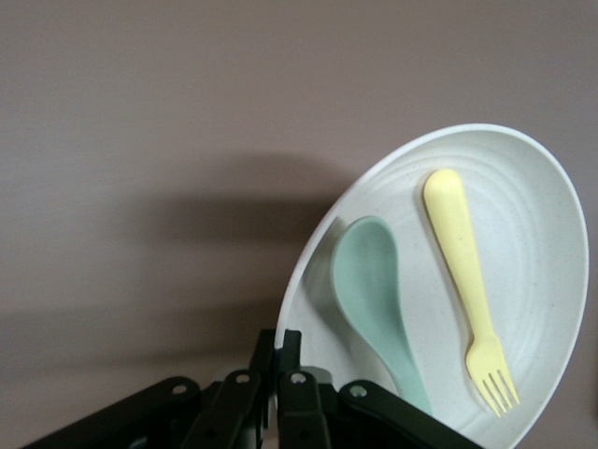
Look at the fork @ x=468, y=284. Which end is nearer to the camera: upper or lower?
Upper
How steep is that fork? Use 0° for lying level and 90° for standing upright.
5°
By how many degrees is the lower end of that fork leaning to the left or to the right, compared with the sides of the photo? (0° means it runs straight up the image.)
Right by 14°
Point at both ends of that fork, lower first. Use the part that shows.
x=501, y=416 and x=438, y=169
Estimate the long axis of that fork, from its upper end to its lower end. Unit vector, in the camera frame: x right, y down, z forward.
x=0.35, y=0.90, z=0.26
